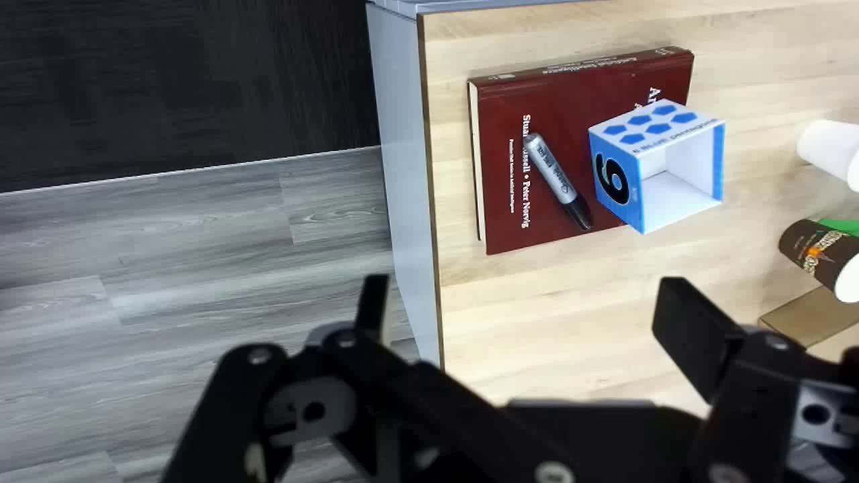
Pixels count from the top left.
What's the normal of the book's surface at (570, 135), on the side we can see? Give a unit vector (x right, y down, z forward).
x=0.22, y=0.48, z=-0.85

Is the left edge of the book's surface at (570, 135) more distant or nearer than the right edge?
Nearer

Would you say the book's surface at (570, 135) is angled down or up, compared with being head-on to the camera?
Down

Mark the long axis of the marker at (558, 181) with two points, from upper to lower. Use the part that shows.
(527, 135) and (590, 228)

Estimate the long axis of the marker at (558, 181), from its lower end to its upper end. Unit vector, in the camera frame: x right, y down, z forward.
x=-0.59, y=-0.60, z=-0.54

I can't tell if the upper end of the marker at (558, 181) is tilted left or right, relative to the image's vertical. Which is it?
Left

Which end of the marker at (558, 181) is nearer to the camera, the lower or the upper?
Upper

